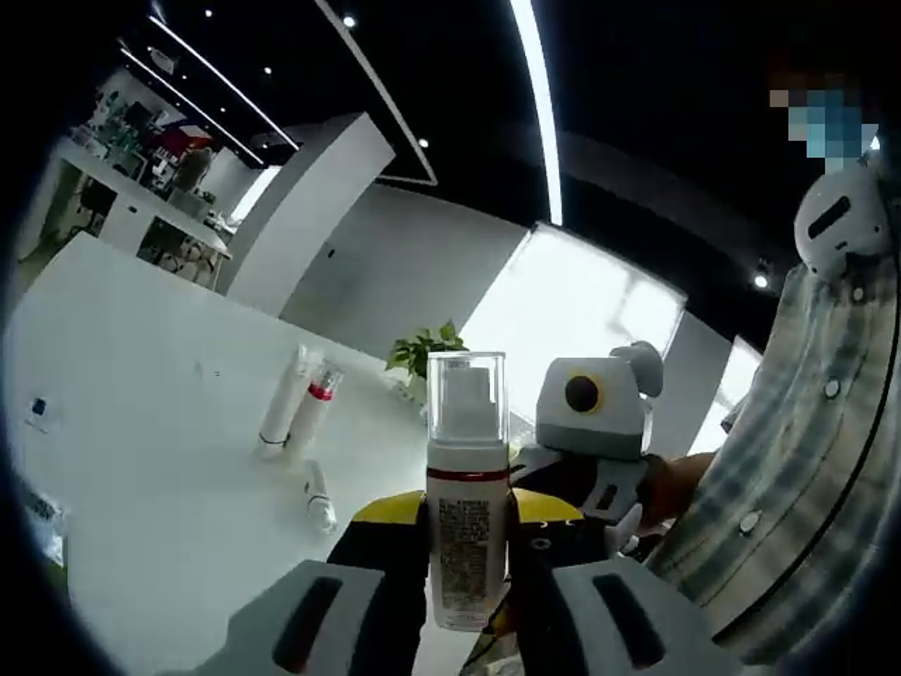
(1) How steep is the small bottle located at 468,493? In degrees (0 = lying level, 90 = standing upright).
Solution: 55°
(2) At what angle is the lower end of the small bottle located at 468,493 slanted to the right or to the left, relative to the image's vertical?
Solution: to the right by 2°
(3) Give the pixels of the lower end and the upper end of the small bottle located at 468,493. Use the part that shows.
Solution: 473,630 and 462,353
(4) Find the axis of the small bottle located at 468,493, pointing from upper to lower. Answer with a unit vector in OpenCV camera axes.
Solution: x=0.04, y=0.99, z=-0.12
